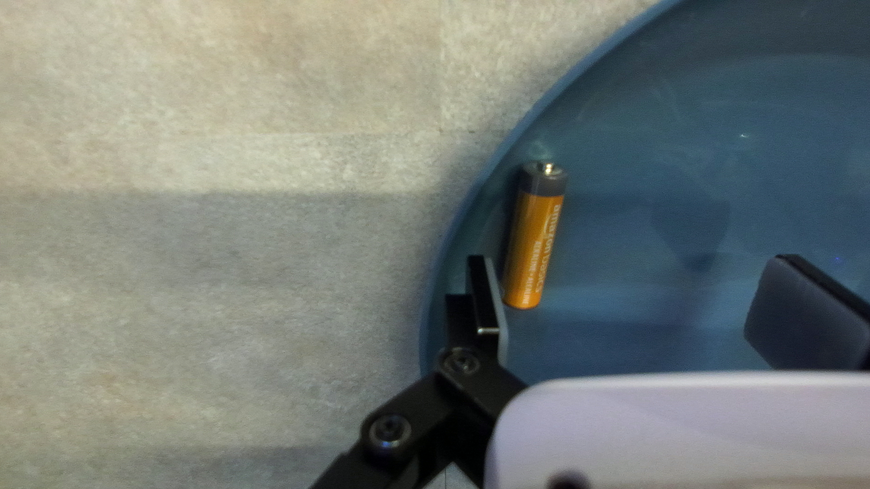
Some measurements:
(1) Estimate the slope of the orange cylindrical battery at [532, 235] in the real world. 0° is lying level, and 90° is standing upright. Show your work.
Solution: Ends: upper [546, 161]; lower [519, 308]
Axis, lower to upper (right, down, forward): (0.06, -0.88, -0.46)
Up: (0.02, 0.51, -0.86)
Result: 3°
